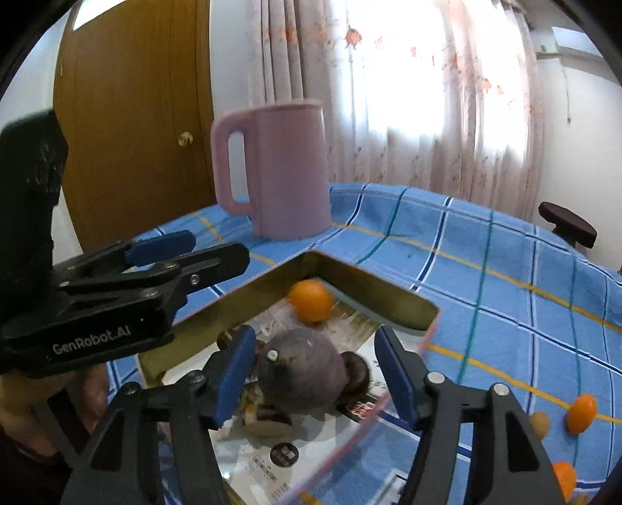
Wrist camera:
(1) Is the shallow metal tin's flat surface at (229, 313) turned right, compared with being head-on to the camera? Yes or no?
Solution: yes
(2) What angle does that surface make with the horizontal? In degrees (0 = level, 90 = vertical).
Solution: 85°
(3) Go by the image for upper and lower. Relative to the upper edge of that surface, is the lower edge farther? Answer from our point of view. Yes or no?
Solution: yes
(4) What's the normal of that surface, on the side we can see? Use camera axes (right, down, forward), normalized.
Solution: [0.71, 0.40, -0.58]
